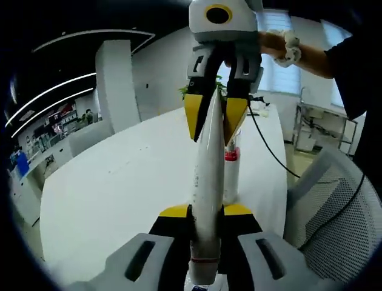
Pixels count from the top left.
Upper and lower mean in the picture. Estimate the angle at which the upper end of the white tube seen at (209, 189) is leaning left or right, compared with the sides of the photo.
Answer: Right by 4 degrees.
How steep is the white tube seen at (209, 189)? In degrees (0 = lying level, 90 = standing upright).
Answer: 42 degrees.
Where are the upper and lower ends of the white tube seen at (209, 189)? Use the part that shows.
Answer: (214, 90) and (199, 285)
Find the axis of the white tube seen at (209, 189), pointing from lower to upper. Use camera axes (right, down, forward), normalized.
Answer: (0.11, -0.93, 0.35)
